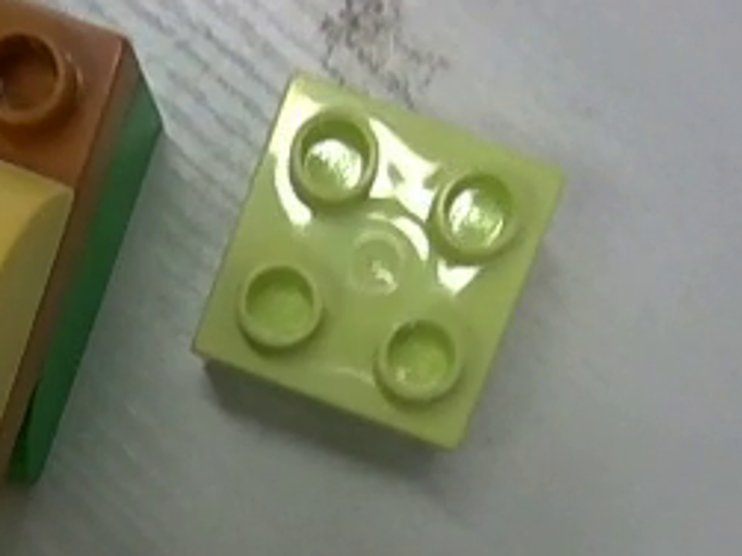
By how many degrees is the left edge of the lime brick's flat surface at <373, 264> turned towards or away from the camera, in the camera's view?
Towards the camera by 4 degrees.
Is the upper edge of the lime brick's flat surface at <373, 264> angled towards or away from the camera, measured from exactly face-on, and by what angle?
Away from the camera by 9 degrees.
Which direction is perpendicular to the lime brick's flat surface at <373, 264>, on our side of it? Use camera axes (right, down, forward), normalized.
x=0.06, y=-0.15, z=-0.99
